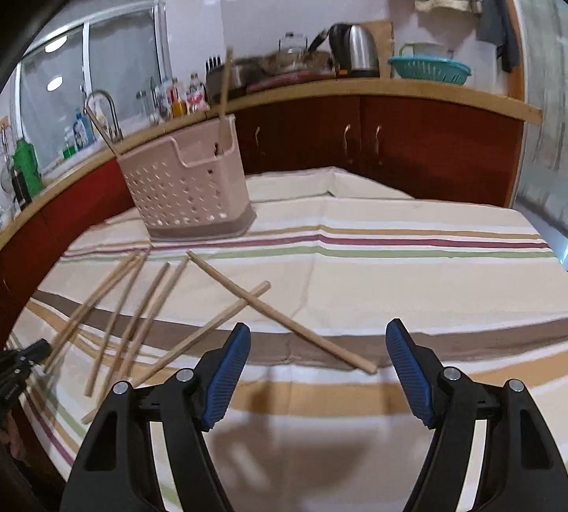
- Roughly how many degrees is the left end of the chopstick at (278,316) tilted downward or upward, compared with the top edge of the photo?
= Up by 32°.
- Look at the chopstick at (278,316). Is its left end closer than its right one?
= Nope.
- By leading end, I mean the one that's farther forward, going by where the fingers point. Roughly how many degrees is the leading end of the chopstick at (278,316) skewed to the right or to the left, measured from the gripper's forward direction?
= Left by 54°.
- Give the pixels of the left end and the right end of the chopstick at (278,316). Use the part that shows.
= (186,253) and (376,372)
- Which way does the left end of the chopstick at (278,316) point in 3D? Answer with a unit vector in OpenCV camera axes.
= [-0.72, -0.31, 0.62]
